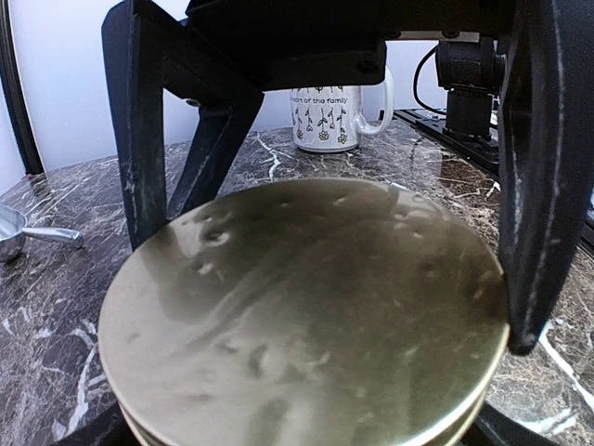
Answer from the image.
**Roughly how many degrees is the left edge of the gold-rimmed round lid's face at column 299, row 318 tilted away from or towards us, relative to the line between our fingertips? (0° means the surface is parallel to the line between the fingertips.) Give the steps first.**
Normal (right, down, forward): x=-0.09, y=-0.85, z=-0.52
Line between the fingertips: x=1.00, y=-0.02, z=0.01
Result: away by 5 degrees

